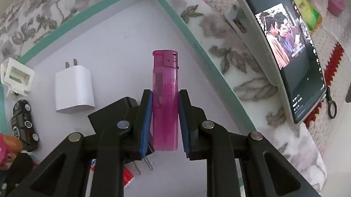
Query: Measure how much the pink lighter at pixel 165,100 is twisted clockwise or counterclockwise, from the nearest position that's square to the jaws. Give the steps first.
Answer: Ends: upper 166,49; lower 164,151
Axis, lower to upper (right, down, forward): (0.02, -1.00, -0.08)
Fingers: (-0.07, -0.52, 0.85)
Result: 1° clockwise
